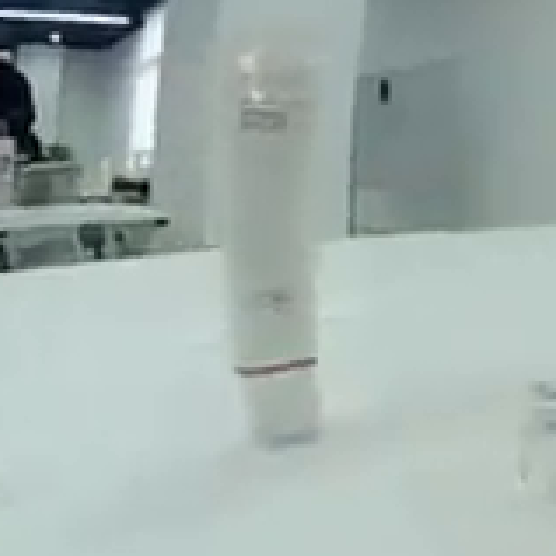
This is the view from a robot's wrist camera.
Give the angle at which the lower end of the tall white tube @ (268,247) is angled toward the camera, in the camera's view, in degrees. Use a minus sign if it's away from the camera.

-5

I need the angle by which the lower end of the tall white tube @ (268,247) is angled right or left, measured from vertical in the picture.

2° right

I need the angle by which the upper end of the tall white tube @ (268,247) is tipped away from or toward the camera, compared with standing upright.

1° away

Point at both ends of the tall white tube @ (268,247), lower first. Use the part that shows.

(284,443) and (274,50)

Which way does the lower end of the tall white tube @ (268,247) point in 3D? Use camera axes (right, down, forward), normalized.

(0.05, 0.99, 0.11)

